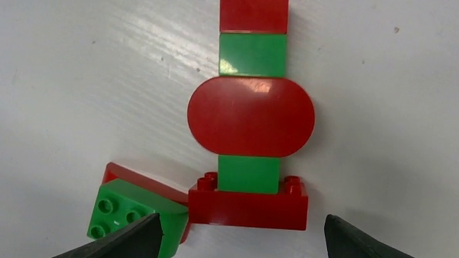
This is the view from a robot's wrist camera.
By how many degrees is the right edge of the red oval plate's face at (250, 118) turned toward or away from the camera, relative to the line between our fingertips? 5° toward.
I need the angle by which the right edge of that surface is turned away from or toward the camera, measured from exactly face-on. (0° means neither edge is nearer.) 6° toward.
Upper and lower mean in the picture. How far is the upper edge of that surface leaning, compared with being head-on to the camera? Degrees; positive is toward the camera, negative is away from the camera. 3
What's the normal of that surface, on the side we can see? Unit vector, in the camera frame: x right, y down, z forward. [-0.18, 0.08, -0.98]
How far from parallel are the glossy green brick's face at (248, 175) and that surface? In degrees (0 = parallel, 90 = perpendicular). 1°.
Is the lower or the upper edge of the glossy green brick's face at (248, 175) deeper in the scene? Lower.
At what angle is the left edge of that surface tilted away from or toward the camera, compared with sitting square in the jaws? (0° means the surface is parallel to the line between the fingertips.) 6° away.
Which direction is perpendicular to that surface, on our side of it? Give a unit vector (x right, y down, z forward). [-0.19, 0.07, -0.98]
